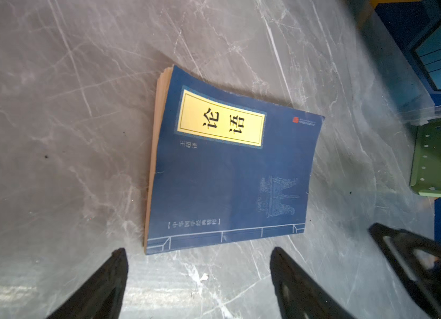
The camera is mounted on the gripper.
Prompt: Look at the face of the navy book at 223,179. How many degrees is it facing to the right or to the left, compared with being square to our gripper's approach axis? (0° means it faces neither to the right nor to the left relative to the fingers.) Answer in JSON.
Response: {"direction": "right", "degrees": 29}

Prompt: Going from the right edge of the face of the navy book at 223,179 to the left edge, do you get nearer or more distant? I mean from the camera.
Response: nearer

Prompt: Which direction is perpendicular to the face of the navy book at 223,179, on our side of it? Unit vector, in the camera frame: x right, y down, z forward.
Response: (0.55, 0.02, -0.83)

